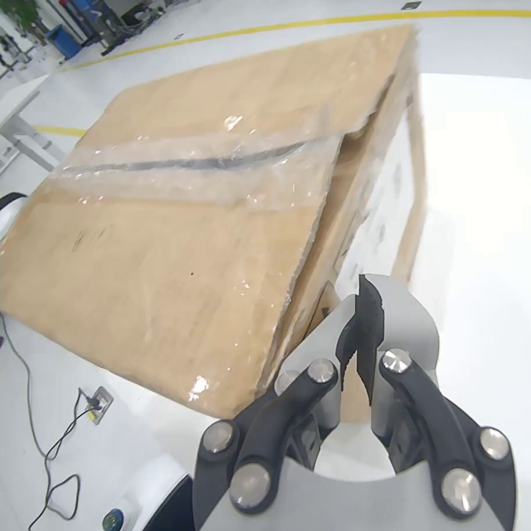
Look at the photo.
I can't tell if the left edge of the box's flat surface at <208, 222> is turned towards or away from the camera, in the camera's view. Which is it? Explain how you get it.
Normal (right, down, forward): x=-0.53, y=-0.47, z=-0.70
Result: away from the camera
